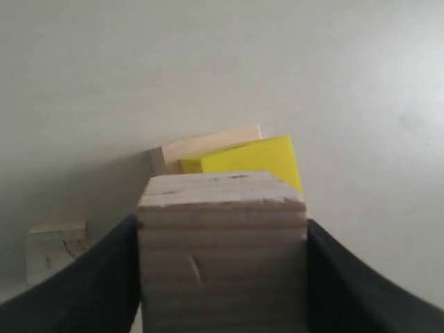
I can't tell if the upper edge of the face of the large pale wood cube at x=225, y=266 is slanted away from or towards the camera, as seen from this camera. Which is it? towards
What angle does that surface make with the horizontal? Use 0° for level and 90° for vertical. 15°
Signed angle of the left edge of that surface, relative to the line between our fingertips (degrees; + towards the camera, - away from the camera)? 6
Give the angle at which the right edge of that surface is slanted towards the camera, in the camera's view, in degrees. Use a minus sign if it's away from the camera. -8
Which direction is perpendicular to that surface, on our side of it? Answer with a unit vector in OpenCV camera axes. x=0.12, y=0.15, z=-0.98
